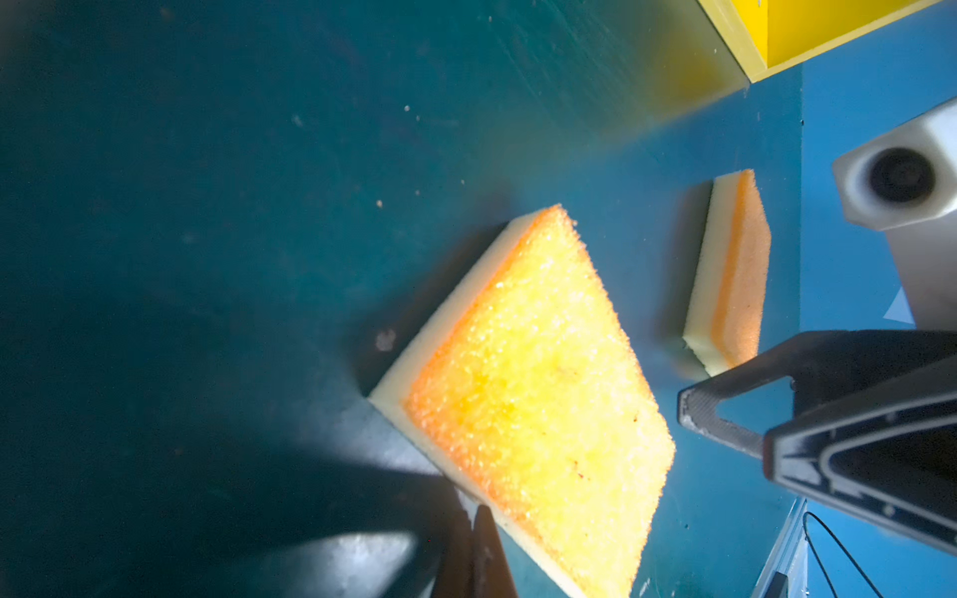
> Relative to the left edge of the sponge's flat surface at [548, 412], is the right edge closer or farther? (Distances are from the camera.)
farther
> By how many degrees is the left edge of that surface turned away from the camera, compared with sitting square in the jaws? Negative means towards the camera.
-33
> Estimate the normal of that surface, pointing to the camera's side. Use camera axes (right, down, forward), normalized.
(0.57, -0.10, -0.81)
